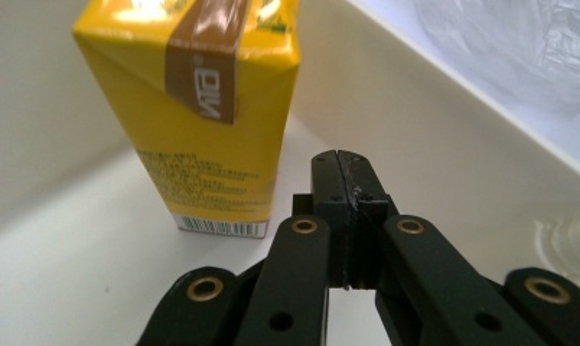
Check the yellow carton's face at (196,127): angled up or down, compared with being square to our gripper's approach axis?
down
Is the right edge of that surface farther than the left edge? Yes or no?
no
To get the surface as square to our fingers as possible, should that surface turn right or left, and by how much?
turn it 5° right
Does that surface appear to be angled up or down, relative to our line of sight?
down
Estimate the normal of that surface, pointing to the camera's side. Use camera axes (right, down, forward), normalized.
x=-0.09, y=0.87, z=-0.49
